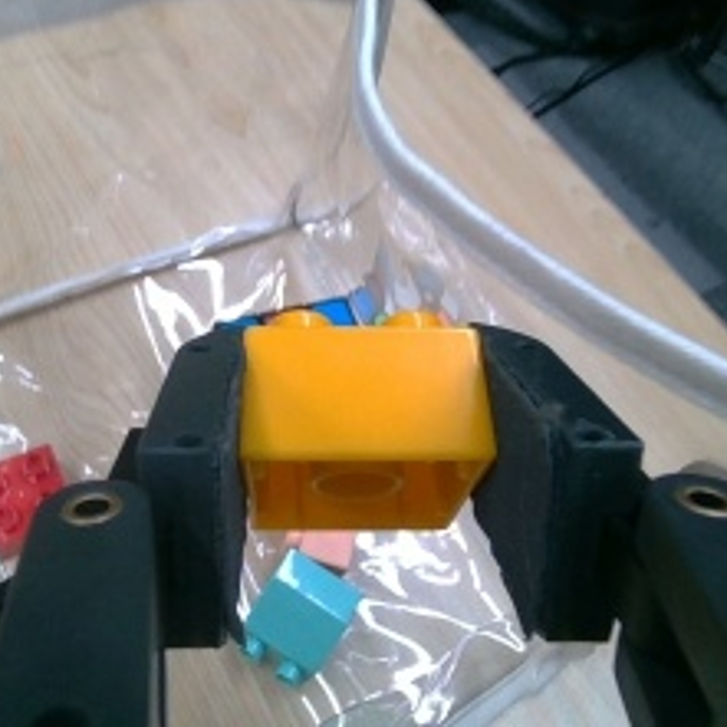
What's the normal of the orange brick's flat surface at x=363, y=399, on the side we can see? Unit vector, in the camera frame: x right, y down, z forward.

[0.09, -0.42, -0.91]

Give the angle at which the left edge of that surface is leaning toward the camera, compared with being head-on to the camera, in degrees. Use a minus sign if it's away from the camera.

6

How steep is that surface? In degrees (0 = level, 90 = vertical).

9°

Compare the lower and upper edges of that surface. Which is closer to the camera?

the lower edge

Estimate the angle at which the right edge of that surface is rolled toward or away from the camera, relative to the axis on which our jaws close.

0°

